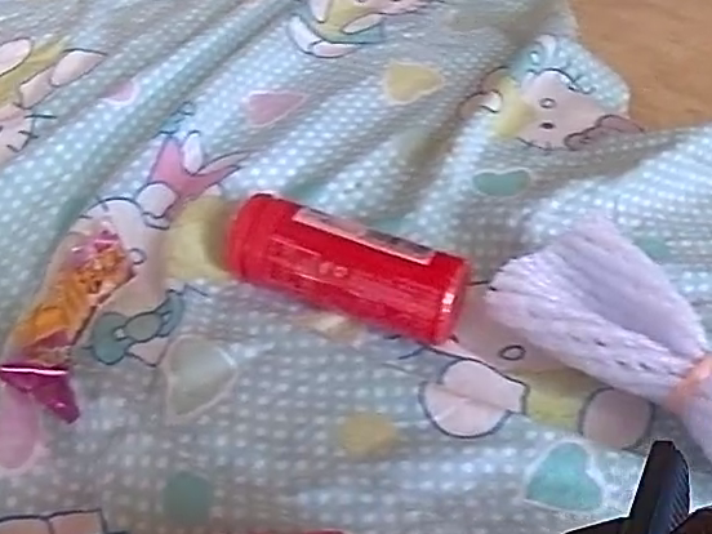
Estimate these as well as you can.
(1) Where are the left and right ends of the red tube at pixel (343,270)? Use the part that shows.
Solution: (229,223) and (460,314)
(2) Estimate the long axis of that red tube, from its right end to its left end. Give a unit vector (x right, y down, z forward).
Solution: [-0.89, -0.33, 0.32]
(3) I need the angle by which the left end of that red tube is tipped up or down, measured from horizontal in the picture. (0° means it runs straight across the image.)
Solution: 22° up
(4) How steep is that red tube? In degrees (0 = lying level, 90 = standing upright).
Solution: 4°
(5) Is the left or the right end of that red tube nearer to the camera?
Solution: The right end
